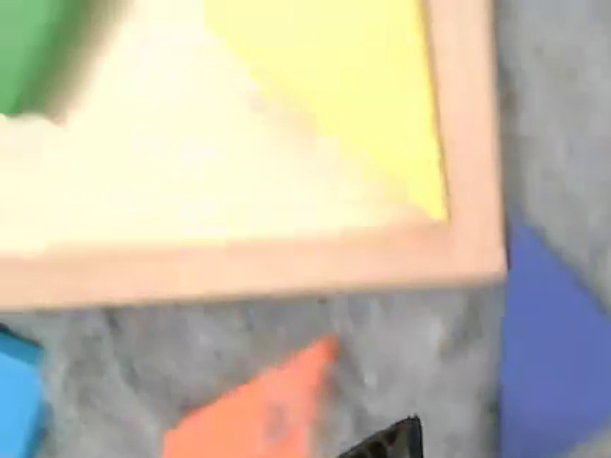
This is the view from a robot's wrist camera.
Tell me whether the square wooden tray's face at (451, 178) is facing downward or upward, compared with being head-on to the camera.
Downward.

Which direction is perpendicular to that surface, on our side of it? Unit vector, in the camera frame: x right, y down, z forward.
x=-0.29, y=0.35, z=-0.89

